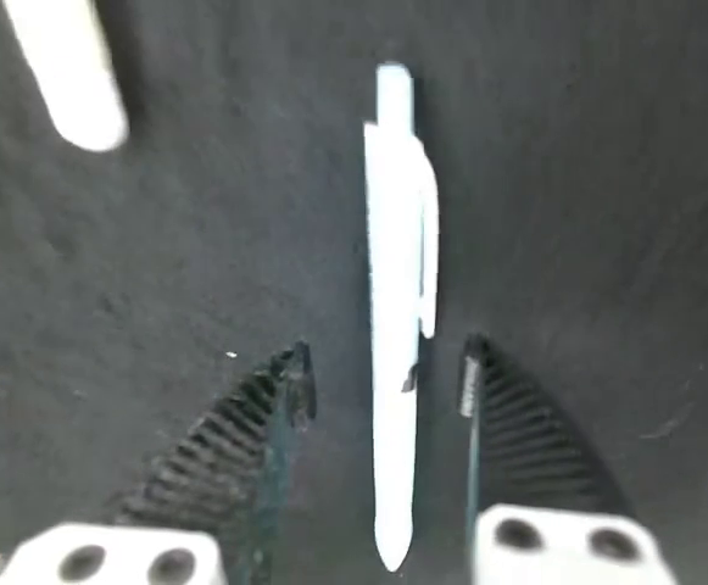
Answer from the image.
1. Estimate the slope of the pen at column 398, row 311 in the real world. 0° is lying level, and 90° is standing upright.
2 degrees
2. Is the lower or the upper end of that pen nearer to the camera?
Upper
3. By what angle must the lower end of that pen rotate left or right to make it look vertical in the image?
Turn it 1 degree right
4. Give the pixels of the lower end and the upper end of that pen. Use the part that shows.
column 394, row 570 and column 402, row 63
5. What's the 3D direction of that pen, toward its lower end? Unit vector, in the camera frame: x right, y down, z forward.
[0.02, 0.87, 0.49]
